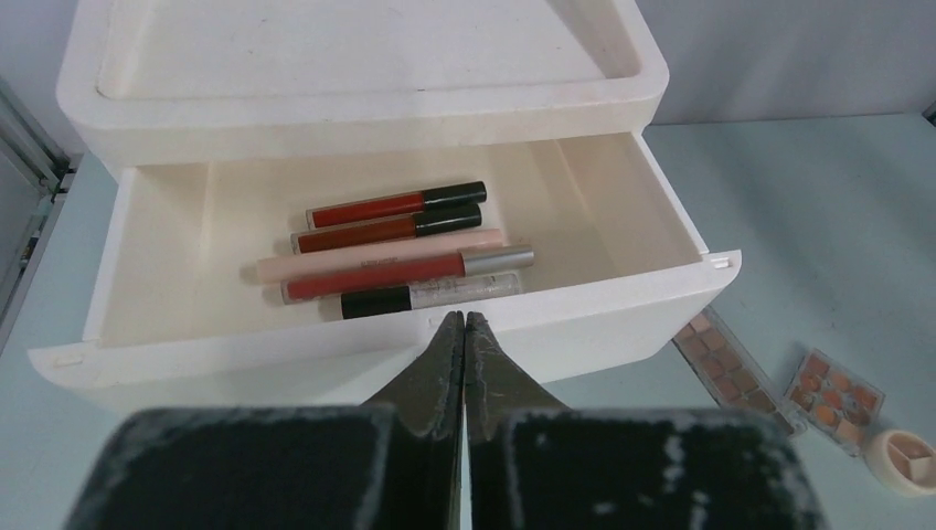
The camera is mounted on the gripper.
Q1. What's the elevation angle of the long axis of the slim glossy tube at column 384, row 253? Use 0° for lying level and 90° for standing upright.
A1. 0 degrees.

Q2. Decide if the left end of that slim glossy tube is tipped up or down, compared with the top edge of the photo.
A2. Down.

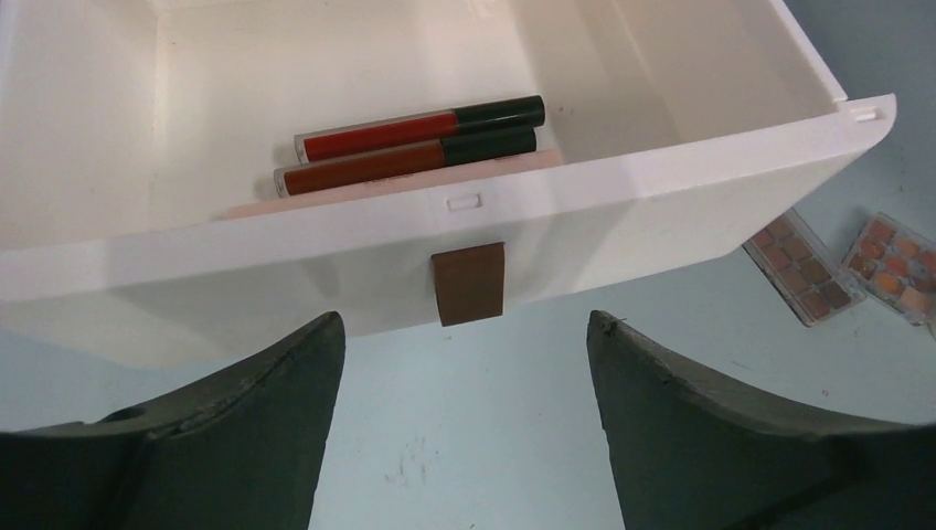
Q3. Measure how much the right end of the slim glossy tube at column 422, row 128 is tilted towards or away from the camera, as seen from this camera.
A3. 1 degree away.

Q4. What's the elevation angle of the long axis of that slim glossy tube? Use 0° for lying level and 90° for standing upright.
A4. 3 degrees.

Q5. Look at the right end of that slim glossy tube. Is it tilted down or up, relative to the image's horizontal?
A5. Up.

